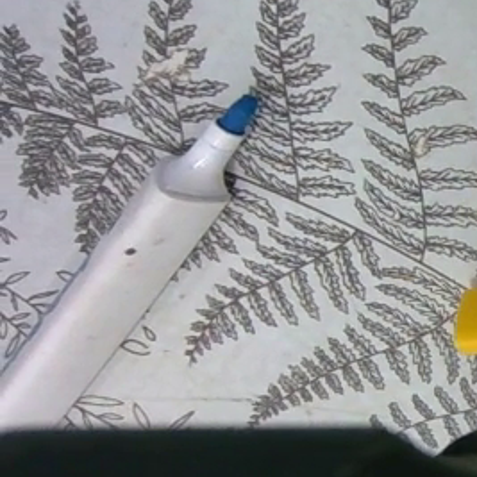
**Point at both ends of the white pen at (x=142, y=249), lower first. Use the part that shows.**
(x=7, y=431) and (x=253, y=96)

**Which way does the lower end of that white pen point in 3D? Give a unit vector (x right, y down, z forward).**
[-0.45, 0.72, 0.53]

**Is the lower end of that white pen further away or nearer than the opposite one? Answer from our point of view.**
further away

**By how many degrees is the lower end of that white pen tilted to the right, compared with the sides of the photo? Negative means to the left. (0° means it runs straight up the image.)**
-36

